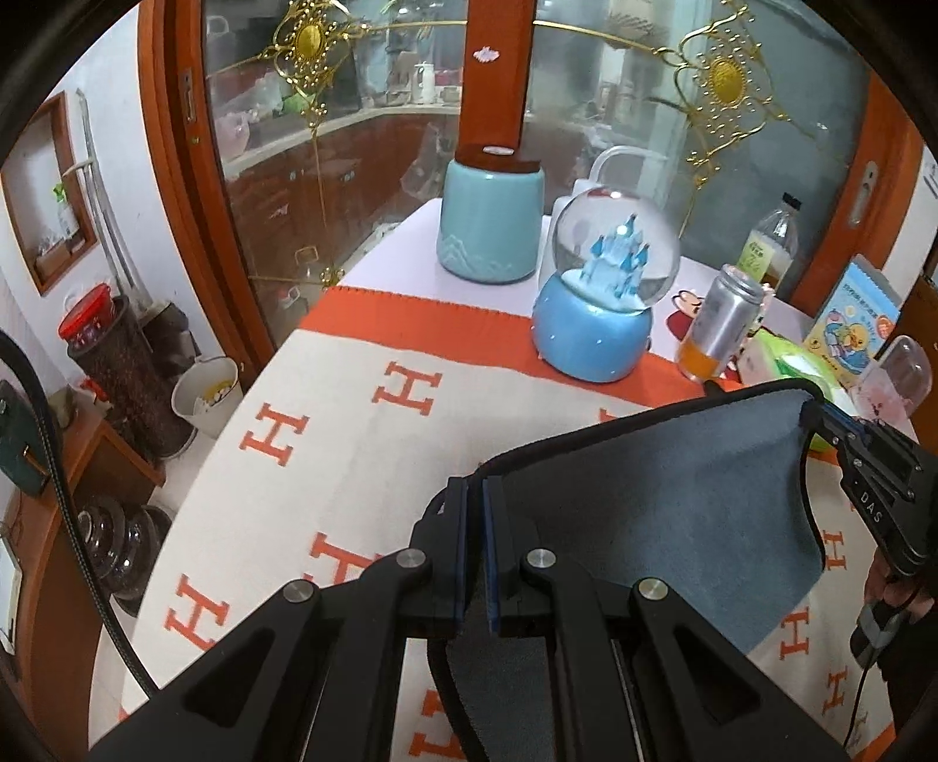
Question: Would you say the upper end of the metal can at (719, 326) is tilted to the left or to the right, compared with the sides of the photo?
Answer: To the right

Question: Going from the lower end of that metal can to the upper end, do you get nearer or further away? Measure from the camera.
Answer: Nearer

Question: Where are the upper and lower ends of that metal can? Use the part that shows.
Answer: (747, 274) and (688, 377)

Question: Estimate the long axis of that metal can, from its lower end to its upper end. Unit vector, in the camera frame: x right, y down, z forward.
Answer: (0.14, -0.72, -0.68)

